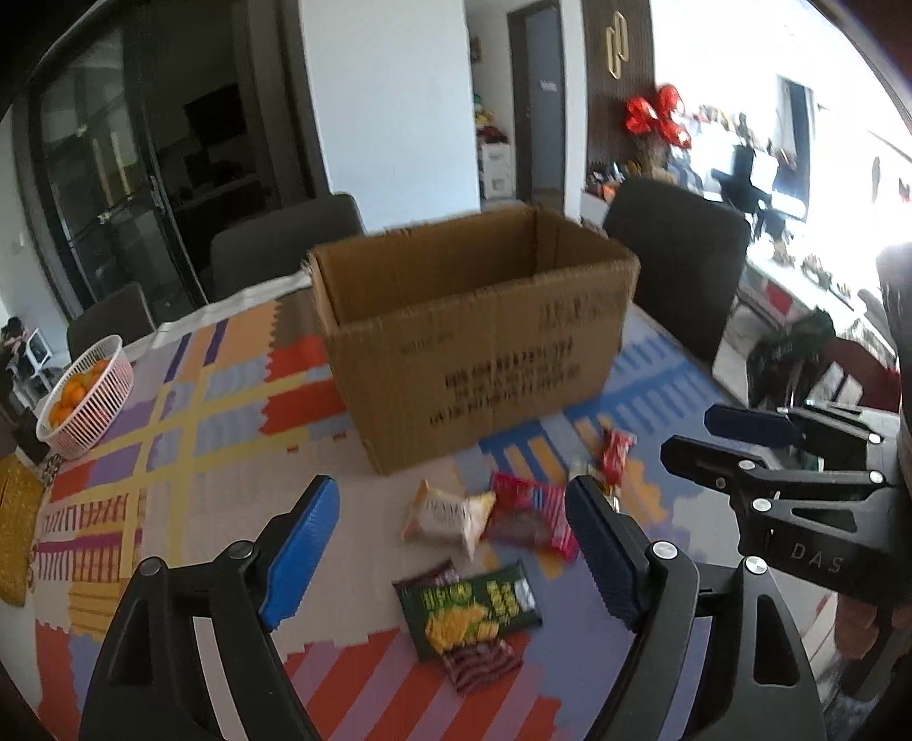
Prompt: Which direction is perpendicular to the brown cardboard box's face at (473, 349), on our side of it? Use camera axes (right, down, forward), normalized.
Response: (0.35, 0.63, -0.69)

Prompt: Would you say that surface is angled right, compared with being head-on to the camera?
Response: Yes

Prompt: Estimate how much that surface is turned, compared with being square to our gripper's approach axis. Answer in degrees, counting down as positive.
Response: 30

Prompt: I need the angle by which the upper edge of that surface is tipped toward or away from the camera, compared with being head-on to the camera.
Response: Toward the camera by 40 deg

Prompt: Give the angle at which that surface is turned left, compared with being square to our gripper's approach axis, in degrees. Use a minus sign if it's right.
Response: -23

